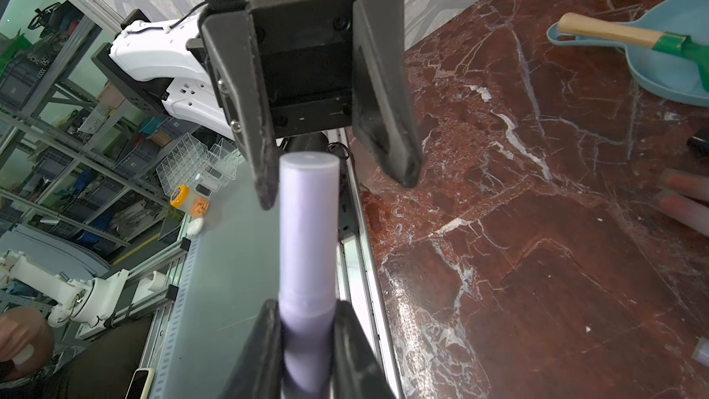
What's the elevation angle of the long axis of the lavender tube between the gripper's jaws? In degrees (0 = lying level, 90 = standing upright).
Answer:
39°
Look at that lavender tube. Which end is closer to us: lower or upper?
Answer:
Upper
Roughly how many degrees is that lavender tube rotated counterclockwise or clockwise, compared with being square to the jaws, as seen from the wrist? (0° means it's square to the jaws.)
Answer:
1° CCW
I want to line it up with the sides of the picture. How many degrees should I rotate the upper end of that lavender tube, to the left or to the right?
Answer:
0°
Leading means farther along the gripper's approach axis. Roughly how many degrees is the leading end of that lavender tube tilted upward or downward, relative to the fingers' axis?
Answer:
71° up
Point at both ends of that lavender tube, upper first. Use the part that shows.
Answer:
column 307, row 152 and column 309, row 397
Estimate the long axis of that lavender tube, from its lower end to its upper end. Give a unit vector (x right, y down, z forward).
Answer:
[0.02, -0.96, -0.28]
